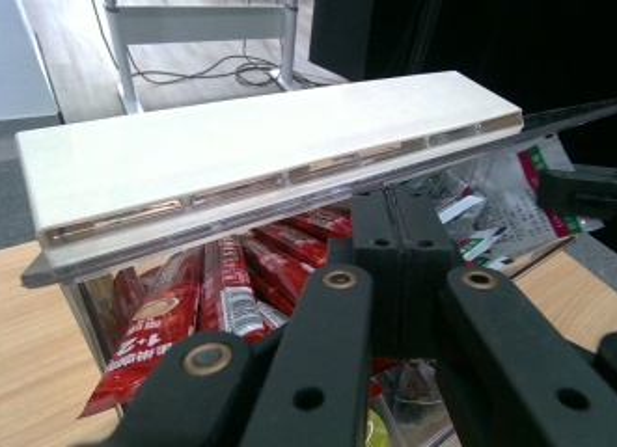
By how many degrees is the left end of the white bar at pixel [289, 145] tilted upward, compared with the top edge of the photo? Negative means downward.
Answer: -12
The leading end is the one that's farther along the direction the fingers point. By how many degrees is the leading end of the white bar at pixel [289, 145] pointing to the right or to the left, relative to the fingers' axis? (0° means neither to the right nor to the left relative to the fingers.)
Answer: right by 53 degrees
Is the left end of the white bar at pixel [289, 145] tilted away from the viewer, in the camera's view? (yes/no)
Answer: no
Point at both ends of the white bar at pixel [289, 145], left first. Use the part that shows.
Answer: [24, 202] and [518, 97]
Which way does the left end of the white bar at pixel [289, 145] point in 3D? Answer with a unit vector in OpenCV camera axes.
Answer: x=-0.85, y=0.29, z=-0.43
